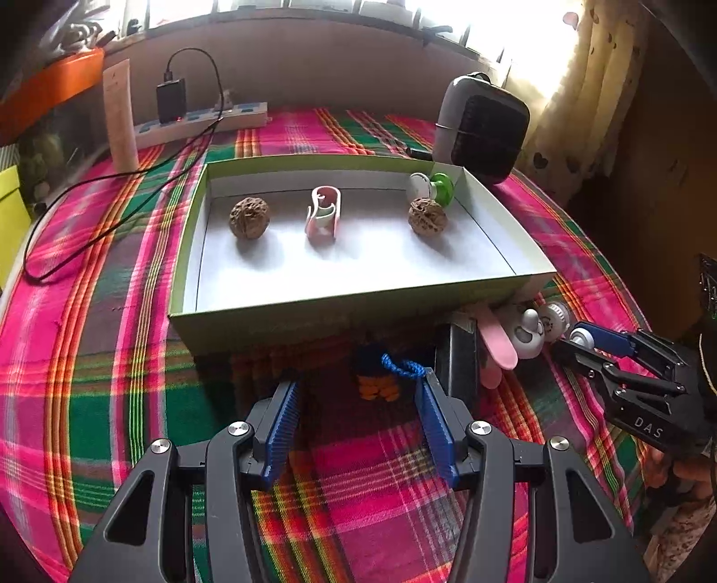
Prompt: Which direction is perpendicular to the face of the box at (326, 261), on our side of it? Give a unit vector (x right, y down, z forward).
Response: x=0.18, y=-0.61, z=-0.77

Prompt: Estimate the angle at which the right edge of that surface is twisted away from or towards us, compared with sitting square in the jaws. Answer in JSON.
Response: {"direction": "away", "degrees": 10}

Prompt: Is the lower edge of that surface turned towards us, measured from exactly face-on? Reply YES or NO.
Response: YES

